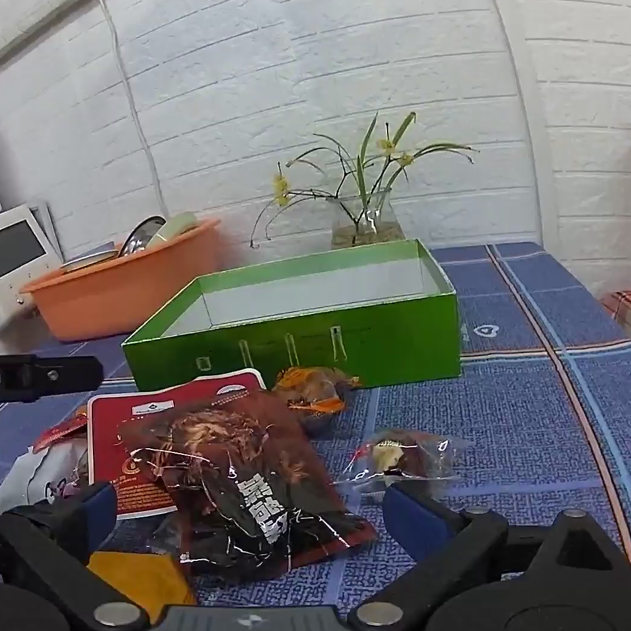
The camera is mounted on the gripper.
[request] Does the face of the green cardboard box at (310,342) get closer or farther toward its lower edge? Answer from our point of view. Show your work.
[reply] Normal (right, down, forward): x=-0.08, y=0.39, z=-0.92
Result: farther
